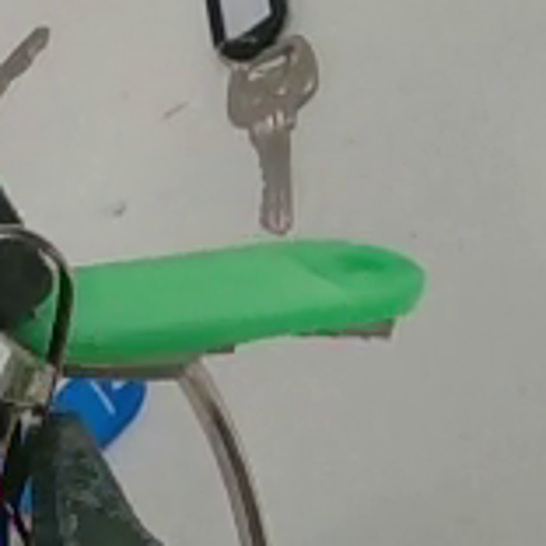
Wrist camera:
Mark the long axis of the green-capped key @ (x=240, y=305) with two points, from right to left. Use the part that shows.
(x=425, y=280) and (x=62, y=329)
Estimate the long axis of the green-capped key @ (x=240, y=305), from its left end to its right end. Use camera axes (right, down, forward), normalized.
[0.80, -0.10, 0.60]
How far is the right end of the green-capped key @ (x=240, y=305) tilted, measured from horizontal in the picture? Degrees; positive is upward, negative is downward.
8
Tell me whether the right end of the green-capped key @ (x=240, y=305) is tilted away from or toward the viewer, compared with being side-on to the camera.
Away from the viewer.
